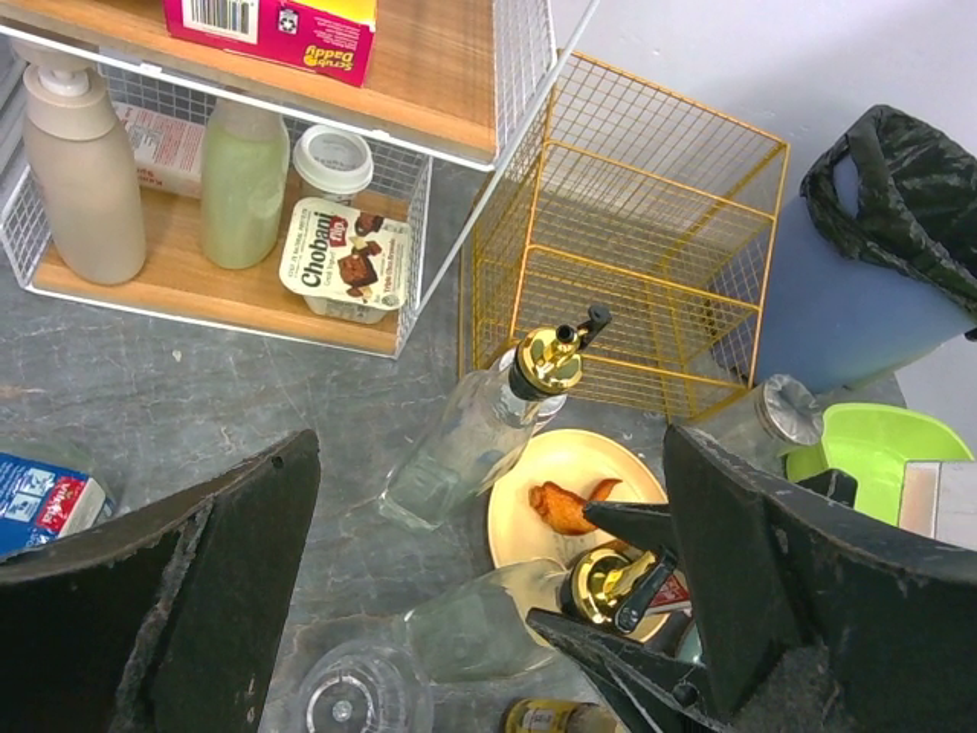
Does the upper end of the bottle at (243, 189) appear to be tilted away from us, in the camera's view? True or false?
false
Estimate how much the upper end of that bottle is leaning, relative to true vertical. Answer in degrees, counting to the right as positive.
1
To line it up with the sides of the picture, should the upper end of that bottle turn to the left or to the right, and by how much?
turn it to the left by 6 degrees
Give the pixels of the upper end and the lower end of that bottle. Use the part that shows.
(252, 106) and (234, 269)
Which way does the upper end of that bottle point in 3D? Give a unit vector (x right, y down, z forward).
[0.38, -0.56, -0.73]
